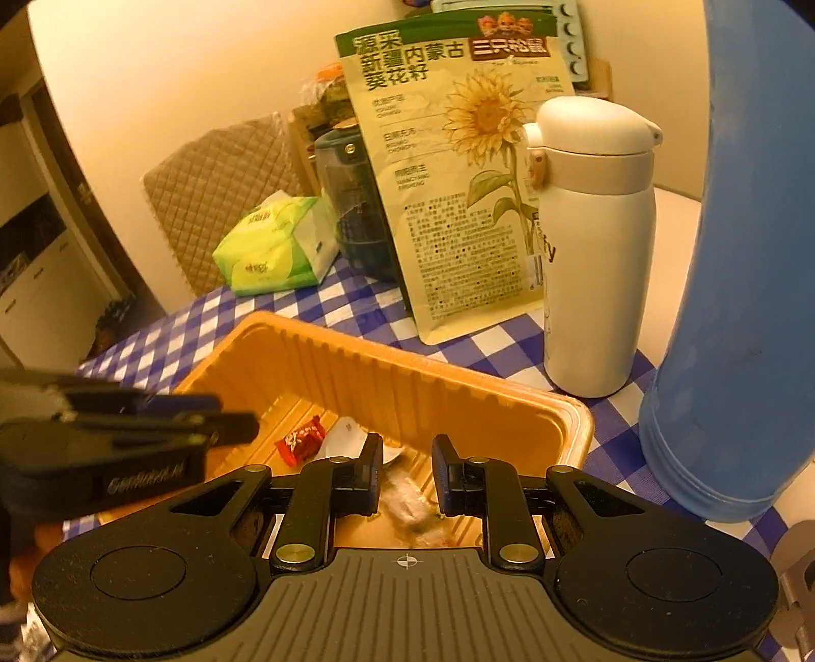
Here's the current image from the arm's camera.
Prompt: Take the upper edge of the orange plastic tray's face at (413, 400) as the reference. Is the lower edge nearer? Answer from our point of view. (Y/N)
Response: N

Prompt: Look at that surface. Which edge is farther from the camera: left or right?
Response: The left edge

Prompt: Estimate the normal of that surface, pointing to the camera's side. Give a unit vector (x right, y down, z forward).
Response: [-0.57, 0.44, -0.70]

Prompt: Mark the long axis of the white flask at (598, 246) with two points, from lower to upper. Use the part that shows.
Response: (583, 397) and (592, 96)

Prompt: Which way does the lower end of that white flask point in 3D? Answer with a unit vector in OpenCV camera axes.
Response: [0.23, 0.76, 0.61]

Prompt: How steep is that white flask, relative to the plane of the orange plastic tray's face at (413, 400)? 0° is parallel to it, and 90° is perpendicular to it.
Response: 13 degrees

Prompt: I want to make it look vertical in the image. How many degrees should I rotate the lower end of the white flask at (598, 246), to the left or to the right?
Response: Turn it 2 degrees to the right

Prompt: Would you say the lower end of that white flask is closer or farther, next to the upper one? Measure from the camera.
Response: Farther

